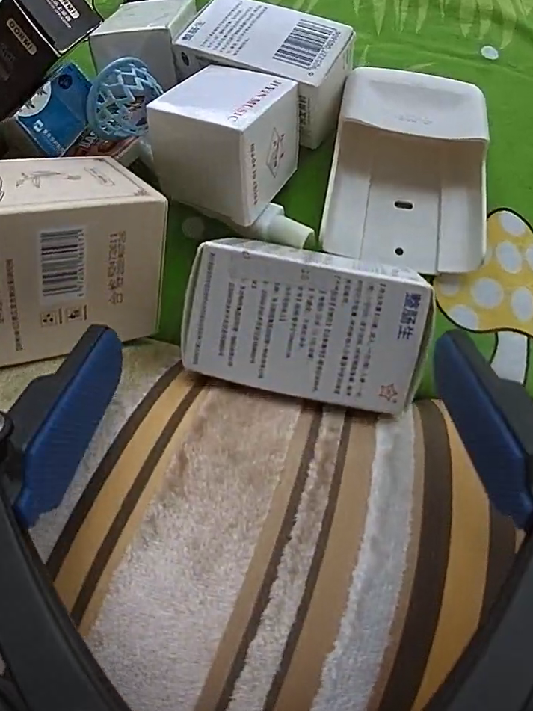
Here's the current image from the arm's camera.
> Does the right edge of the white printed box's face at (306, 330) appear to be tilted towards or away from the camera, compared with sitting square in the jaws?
towards the camera
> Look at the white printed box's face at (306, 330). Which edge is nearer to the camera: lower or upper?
the upper edge
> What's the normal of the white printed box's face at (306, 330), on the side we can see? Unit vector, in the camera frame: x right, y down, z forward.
[-0.20, 0.31, -0.93]
